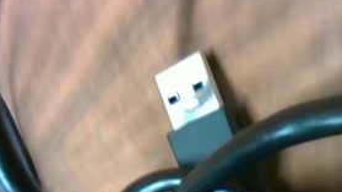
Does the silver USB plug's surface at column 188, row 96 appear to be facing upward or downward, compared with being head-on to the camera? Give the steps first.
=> Normal (right, down, forward): (-0.73, 0.19, -0.66)
Result: down
